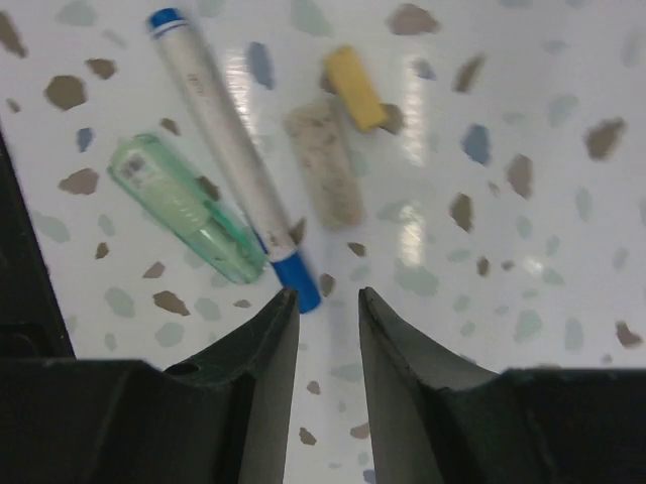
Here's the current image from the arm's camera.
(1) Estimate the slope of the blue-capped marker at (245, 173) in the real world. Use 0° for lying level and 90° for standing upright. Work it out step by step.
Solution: Ends: upper (164, 7); lower (312, 310)
Axis, lower to upper (right, down, forward): (-0.40, -0.88, -0.26)
Up: (-0.04, 0.33, -0.94)
Result: 2 degrees
